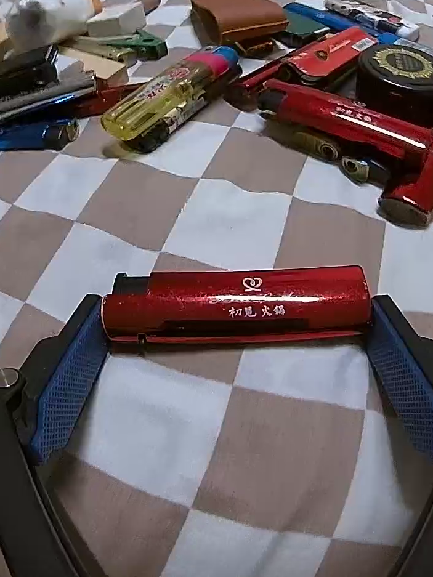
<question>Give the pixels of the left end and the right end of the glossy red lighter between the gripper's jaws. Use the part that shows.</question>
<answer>(x=101, y=309) and (x=370, y=299)</answer>
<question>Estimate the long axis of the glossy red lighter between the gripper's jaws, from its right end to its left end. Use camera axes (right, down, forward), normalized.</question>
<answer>x=-1.00, y=0.03, z=0.04</answer>
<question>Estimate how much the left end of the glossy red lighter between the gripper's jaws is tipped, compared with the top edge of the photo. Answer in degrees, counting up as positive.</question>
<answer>-2</answer>
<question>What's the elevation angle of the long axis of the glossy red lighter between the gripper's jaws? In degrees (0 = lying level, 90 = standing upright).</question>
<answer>2 degrees</answer>
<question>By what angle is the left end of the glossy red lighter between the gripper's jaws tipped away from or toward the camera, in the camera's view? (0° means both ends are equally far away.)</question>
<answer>0 degrees</answer>
